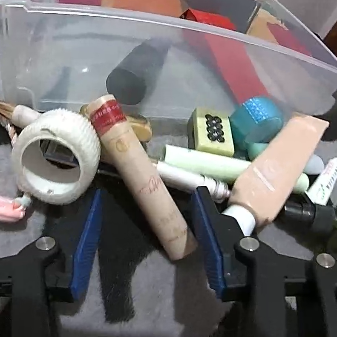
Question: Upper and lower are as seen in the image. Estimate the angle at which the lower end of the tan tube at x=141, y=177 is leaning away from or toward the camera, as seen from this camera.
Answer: 0 degrees

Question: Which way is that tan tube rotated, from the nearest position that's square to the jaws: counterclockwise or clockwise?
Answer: counterclockwise

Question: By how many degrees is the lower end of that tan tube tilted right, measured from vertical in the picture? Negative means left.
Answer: 30

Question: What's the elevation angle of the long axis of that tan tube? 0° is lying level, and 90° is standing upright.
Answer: 18 degrees

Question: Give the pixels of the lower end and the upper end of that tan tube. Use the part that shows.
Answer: x=187, y=254 and x=97, y=99

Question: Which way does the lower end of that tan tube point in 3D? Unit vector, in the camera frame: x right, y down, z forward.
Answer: [0.50, 0.86, 0.02]

